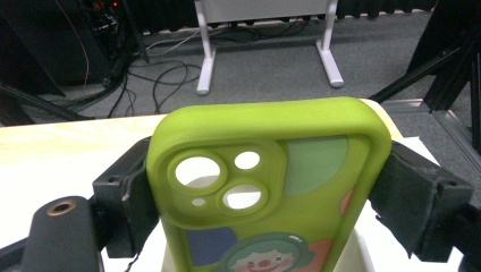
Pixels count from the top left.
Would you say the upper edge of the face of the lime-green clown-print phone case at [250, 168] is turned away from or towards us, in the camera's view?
Towards.
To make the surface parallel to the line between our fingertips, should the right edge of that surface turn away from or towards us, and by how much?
Turn it towards us by 6 degrees.
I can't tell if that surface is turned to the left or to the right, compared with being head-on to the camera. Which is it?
Right.
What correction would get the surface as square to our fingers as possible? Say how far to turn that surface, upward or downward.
Turn it up by 14 degrees.
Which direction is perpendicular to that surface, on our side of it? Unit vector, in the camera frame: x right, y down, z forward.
x=0.12, y=0.53, z=-0.84
